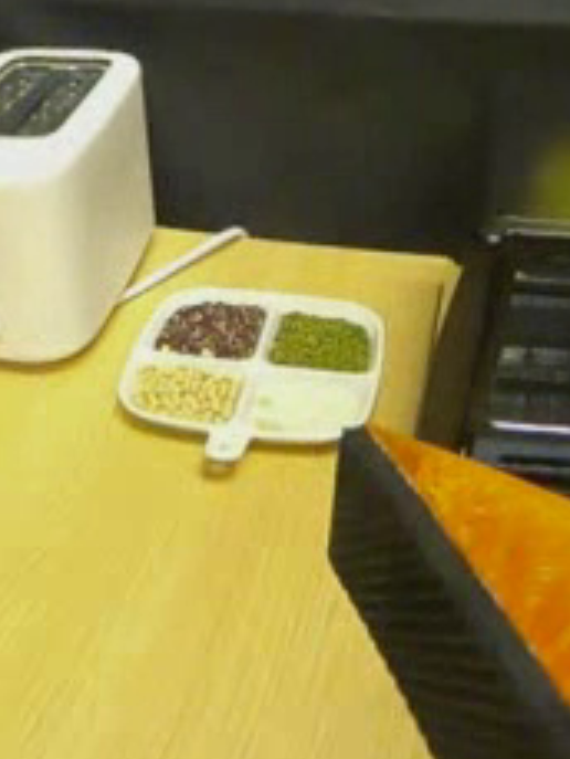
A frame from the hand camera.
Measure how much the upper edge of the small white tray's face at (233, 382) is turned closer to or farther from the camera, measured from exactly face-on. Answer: farther by 49 degrees
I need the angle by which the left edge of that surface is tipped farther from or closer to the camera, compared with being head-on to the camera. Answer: closer by 4 degrees
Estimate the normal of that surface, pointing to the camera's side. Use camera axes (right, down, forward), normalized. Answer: (0.07, -0.75, -0.65)
